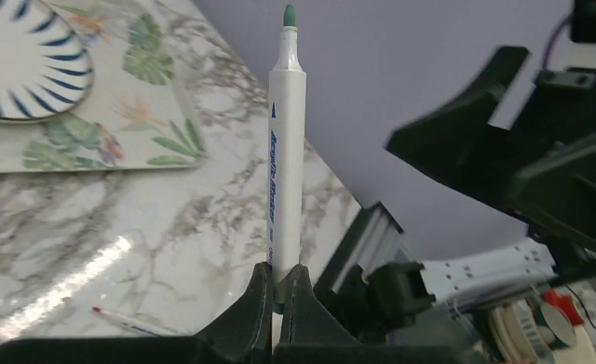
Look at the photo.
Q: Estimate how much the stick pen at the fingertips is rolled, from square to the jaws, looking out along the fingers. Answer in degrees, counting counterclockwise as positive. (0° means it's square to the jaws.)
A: -2
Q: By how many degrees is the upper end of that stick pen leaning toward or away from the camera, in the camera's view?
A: 7 deg toward the camera.
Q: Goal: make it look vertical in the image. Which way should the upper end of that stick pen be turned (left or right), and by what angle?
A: Turn it 1 deg left.
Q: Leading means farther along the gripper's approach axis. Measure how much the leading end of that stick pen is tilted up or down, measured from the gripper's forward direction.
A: 57 deg up.
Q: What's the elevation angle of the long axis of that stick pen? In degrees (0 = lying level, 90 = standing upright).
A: 37 deg.
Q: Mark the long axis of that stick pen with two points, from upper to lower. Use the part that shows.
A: [289, 5] and [284, 285]
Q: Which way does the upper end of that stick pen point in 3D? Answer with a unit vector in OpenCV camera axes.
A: x=0.03, y=-0.98, z=-0.18
